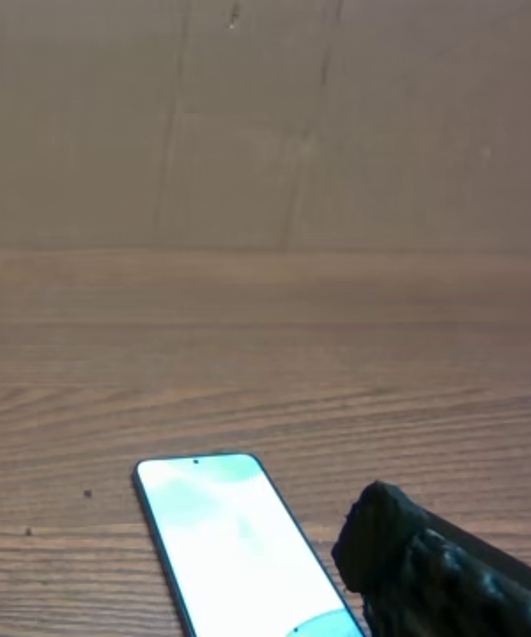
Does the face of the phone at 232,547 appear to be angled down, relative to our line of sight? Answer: No.
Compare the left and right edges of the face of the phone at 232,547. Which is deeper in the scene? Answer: The right edge.
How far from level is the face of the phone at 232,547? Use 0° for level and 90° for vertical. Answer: 3 degrees.
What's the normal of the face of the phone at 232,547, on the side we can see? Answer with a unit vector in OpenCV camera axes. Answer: x=0.18, y=-0.86, z=-0.49
